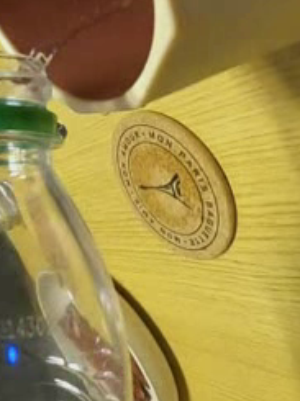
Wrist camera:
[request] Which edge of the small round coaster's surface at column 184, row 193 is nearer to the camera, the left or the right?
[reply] Right
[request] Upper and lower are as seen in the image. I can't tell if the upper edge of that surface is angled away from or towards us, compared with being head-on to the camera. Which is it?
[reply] Towards
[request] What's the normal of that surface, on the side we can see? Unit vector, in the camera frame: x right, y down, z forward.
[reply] (-0.76, 0.41, -0.51)
